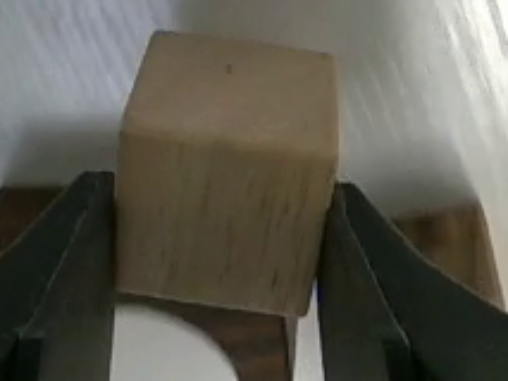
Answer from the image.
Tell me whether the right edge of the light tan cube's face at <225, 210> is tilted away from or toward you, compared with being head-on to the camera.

Toward

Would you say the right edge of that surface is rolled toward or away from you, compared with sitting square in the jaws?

Toward

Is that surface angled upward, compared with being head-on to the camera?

Nope

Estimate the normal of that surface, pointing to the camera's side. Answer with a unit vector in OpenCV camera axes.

x=-0.13, y=0.39, z=-0.91

